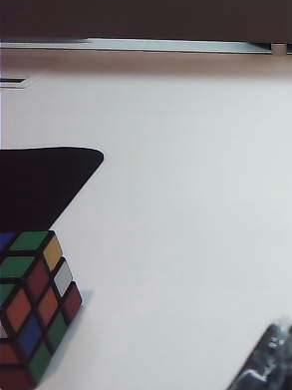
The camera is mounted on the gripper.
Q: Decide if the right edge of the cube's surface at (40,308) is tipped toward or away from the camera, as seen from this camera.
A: Away.
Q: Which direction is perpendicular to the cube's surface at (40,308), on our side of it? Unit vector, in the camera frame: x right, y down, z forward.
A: x=0.93, y=-0.01, z=-0.37
